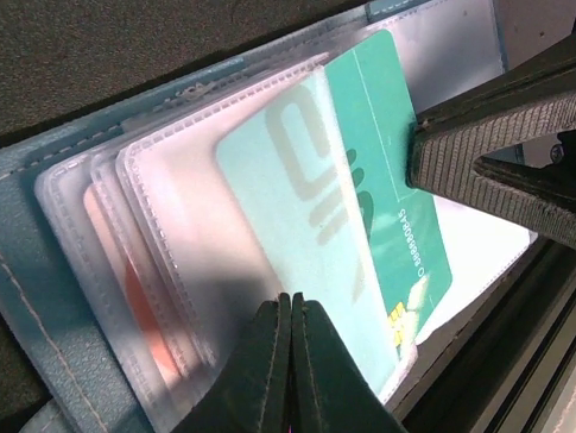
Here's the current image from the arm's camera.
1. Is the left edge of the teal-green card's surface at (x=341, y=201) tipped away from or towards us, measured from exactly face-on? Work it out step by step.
Normal (right, down, forward): [0.68, 0.15, -0.72]
Result: Towards.
